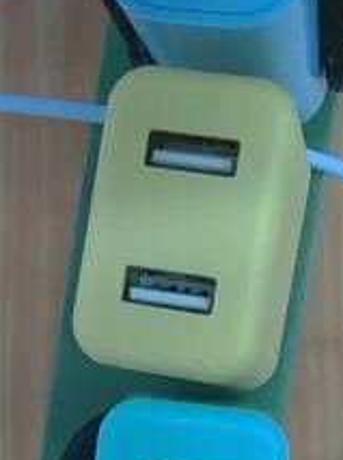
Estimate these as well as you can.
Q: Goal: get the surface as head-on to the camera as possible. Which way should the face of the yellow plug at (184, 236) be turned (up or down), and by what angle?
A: turn it down by 10 degrees
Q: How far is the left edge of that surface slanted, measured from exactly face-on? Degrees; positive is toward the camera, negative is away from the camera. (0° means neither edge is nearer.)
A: -3
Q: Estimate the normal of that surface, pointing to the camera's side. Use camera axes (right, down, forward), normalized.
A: [-0.07, -0.19, -0.98]
